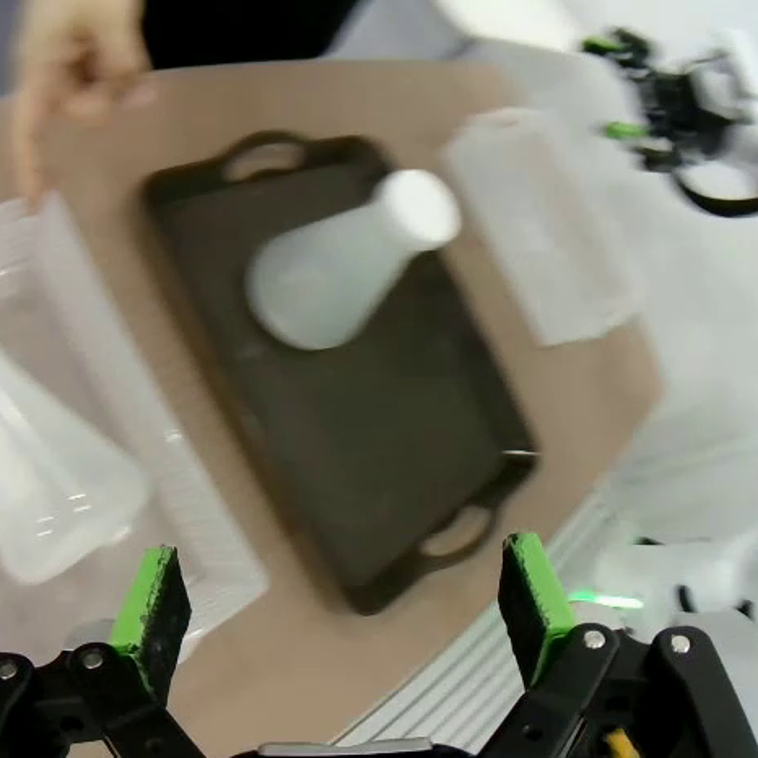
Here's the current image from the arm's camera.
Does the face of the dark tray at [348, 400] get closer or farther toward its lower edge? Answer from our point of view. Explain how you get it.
Normal (right, down, forward): [0.59, -0.25, -0.77]
Result: Closer.
